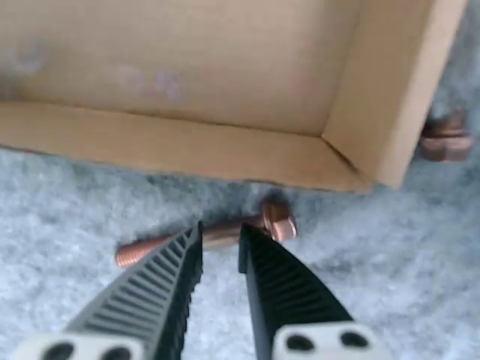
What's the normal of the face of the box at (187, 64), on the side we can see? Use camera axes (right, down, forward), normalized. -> (-0.02, 0.39, -0.92)
